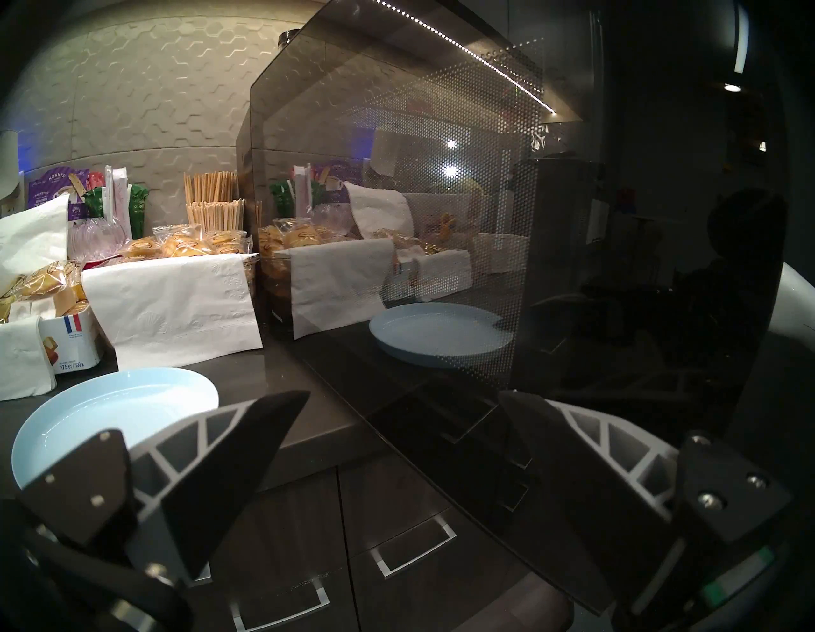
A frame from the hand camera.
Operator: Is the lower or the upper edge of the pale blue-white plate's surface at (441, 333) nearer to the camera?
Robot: upper
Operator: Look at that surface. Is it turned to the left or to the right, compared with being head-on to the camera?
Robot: left
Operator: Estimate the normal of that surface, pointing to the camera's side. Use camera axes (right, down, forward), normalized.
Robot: (-0.75, 0.13, -0.65)
